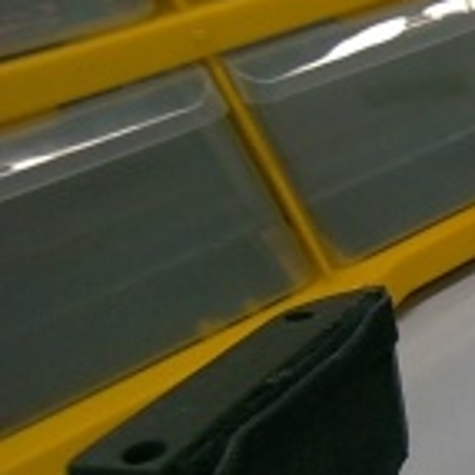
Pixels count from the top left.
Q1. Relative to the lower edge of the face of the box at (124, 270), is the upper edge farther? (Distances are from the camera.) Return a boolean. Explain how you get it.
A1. Normal (right, down, forward): (0.25, 0.33, -0.91)
Result: false

